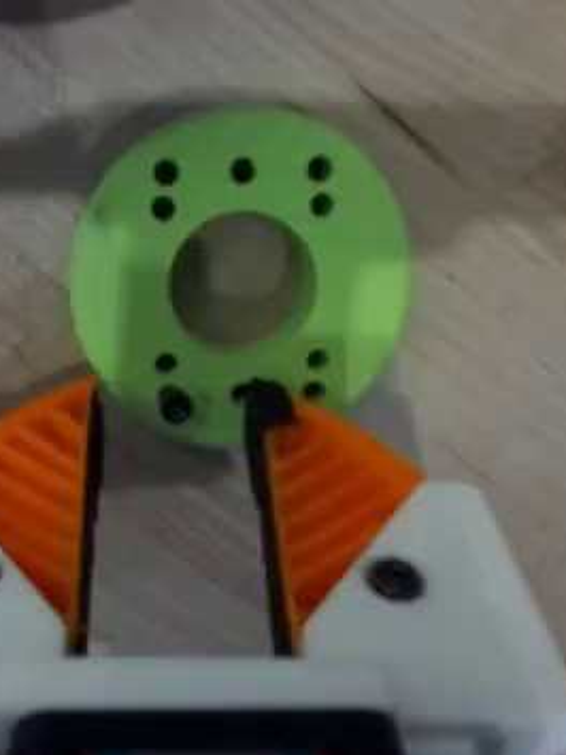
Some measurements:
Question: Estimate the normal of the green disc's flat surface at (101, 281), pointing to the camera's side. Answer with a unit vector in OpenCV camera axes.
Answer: x=0.17, y=0.24, z=-0.96

